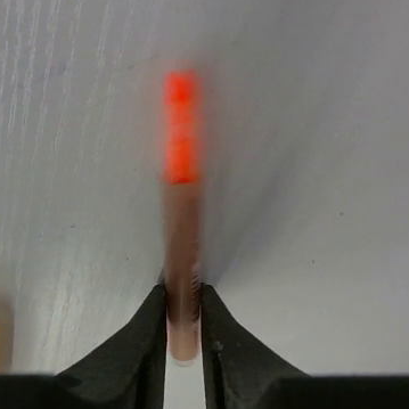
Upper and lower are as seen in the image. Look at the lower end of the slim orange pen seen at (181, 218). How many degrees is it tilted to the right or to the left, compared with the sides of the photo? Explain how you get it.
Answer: Ends: lower (182, 364); upper (181, 71)
Result: 0 degrees.
